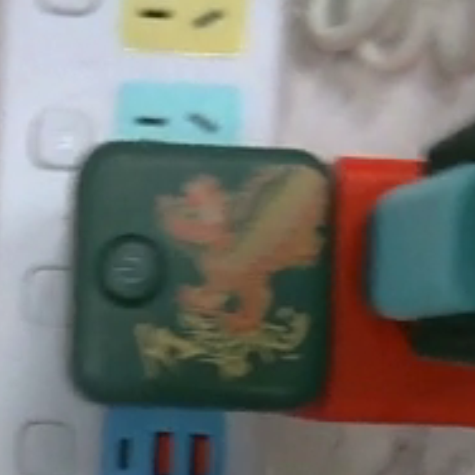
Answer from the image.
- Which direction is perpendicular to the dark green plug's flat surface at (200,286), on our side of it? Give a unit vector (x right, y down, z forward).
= [0.15, -0.16, -0.98]
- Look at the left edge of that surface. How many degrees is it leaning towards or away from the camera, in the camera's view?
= 6 degrees towards.
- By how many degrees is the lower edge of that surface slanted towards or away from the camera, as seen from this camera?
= 6 degrees towards.
